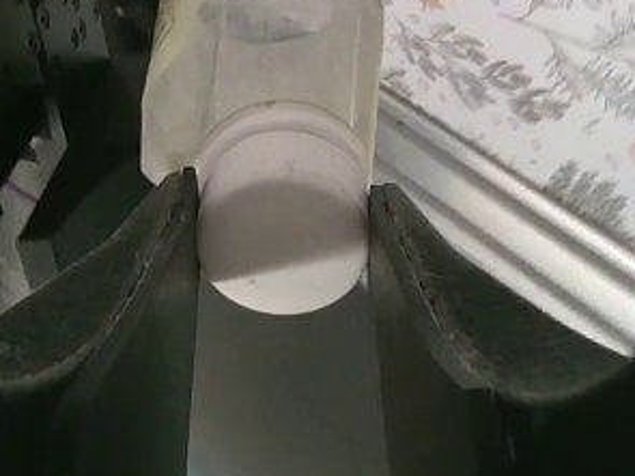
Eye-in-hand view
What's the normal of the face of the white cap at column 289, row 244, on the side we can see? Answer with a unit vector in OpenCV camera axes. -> x=0.07, y=0.49, z=-0.87
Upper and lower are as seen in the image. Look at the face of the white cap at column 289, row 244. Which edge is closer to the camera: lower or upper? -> Upper.
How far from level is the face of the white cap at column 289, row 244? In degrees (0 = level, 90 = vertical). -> 50°.
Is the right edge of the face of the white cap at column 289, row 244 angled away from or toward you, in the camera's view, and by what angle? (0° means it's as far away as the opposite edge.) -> 3° away.
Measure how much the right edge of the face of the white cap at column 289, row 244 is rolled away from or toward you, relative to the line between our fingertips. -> 3° away.
